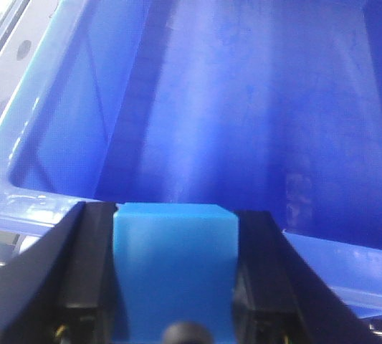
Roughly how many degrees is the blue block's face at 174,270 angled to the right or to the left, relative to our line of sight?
Right by 3°

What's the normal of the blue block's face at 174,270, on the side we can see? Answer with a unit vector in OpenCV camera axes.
x=0.10, y=0.07, z=-0.99

